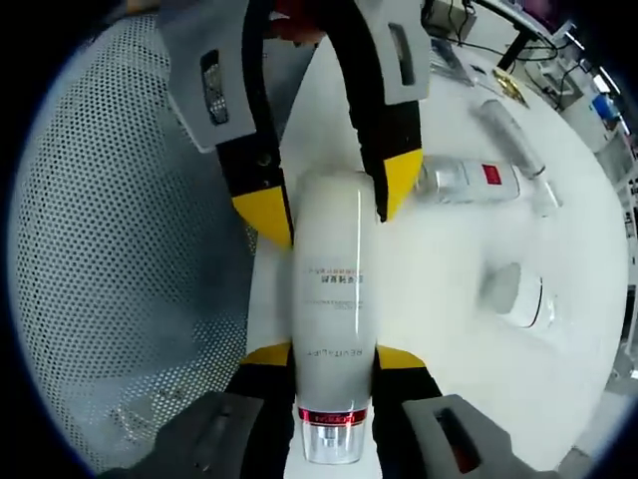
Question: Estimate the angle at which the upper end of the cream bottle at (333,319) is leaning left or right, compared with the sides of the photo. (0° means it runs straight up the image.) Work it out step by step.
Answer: Ends: upper (336,171); lower (329,464)
Result: 1° right.

